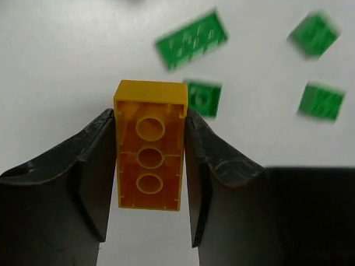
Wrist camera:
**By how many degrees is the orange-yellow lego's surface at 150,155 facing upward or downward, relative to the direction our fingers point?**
30 degrees upward

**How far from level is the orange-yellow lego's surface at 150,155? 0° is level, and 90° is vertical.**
16 degrees

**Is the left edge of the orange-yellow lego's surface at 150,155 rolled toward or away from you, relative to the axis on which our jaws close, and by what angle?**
1 degree toward me

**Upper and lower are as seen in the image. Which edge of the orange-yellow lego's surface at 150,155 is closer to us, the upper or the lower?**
the upper edge

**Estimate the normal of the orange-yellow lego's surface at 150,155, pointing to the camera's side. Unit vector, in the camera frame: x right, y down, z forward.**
(0.05, 0.51, -0.86)

